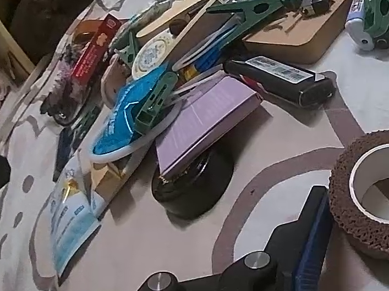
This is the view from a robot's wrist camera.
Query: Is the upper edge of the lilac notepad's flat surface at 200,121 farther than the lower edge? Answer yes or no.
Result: yes
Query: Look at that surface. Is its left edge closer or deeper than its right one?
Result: deeper
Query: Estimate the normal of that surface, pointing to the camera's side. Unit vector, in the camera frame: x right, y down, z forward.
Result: [-0.60, -0.71, -0.37]
